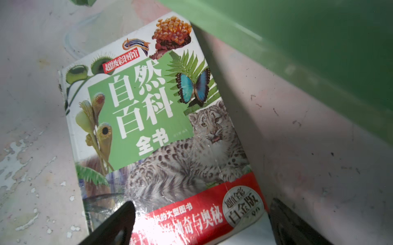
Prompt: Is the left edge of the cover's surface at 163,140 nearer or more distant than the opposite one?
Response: more distant

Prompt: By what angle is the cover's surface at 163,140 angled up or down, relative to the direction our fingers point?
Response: 35° up

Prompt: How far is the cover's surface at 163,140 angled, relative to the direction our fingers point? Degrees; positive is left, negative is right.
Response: 10

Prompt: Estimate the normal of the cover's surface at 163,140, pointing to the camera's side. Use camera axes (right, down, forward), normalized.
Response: (-0.16, -0.17, -0.97)

